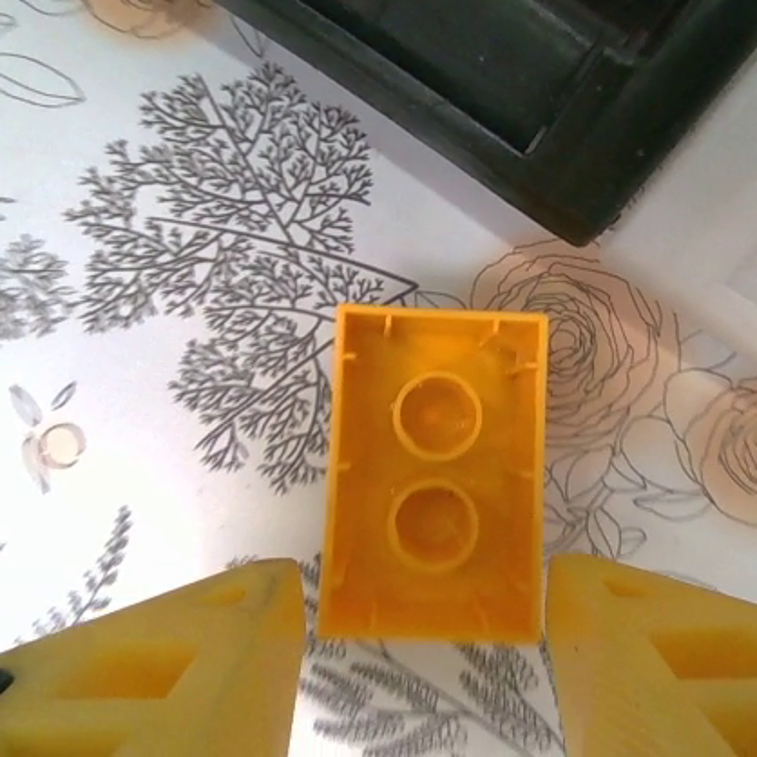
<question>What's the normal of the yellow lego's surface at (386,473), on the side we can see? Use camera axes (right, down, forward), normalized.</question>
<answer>x=-0.02, y=-0.09, z=-1.00</answer>
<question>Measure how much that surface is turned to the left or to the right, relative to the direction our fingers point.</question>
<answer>3 degrees to the right.</answer>
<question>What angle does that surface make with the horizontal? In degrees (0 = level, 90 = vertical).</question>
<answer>2 degrees.</answer>
